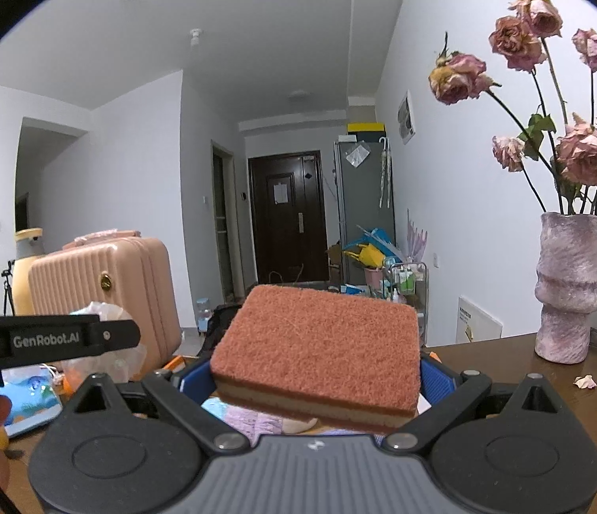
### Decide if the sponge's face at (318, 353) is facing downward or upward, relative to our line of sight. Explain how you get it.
Normal (right, down, forward): [0.01, -0.84, -0.54]
Result: Up.

